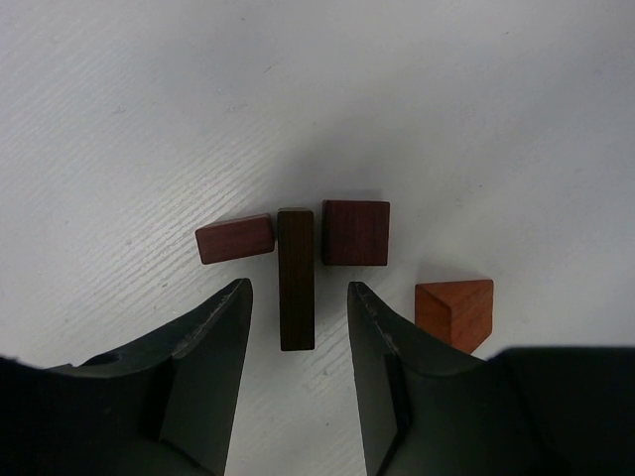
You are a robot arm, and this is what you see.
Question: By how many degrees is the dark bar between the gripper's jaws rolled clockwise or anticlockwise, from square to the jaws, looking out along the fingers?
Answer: Anticlockwise by 1°

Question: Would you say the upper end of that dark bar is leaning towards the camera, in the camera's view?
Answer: Yes

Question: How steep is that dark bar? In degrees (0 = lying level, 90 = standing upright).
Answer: 1°

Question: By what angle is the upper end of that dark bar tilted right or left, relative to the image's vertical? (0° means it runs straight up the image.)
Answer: Left by 1°

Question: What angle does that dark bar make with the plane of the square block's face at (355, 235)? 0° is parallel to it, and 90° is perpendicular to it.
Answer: 1°

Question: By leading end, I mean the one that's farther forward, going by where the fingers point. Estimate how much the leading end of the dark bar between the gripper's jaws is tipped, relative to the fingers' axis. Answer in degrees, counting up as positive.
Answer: 47

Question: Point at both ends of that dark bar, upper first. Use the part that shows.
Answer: (294, 209) and (296, 350)

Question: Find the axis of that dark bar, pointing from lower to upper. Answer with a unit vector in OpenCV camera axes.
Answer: (0.00, -0.99, -0.11)

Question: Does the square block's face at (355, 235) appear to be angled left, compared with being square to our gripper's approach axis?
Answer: No

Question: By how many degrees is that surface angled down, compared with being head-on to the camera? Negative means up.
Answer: 6

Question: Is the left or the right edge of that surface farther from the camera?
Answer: The right edge

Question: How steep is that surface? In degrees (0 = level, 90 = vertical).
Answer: 2°

